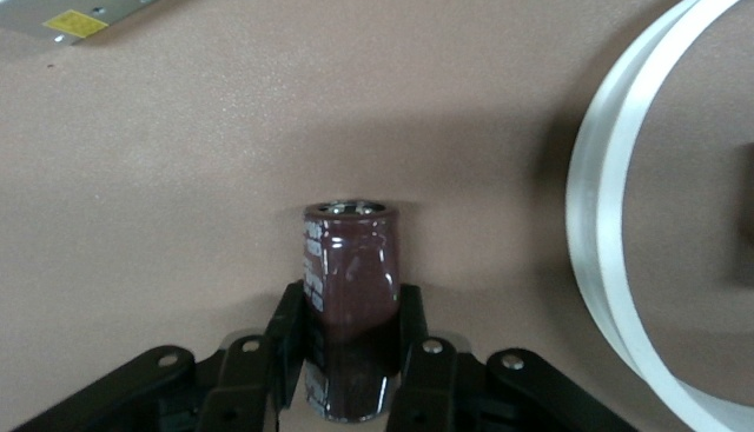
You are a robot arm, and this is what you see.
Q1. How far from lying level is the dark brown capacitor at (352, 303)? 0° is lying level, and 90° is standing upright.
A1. 1°.

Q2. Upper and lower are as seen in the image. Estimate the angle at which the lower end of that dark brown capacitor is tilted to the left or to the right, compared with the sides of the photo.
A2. Left by 2°.

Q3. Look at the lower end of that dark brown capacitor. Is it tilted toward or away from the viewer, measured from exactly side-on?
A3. Away.

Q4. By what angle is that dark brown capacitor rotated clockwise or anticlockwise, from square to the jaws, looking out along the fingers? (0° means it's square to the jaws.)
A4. Clockwise by 4°.

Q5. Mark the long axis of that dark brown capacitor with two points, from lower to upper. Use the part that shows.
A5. (347, 420) and (356, 200)

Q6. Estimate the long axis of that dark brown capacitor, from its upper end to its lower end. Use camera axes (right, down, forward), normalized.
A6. x=-0.04, y=0.99, z=0.17

